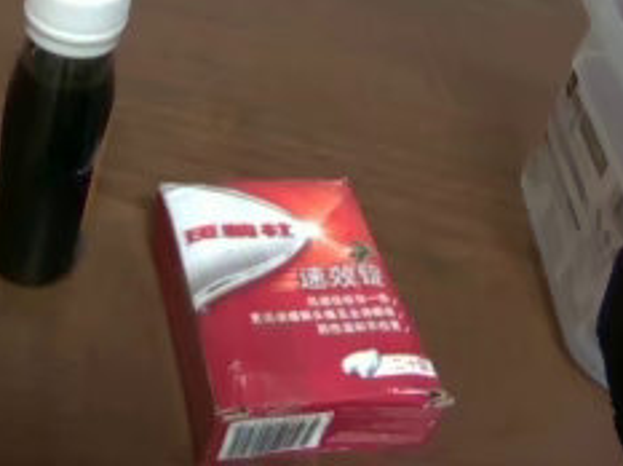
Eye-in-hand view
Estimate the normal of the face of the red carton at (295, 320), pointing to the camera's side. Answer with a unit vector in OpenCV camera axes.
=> (0.24, -0.62, -0.74)
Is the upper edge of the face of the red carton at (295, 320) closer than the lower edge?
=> No.
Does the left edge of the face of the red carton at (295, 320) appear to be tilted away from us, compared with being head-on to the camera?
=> No.
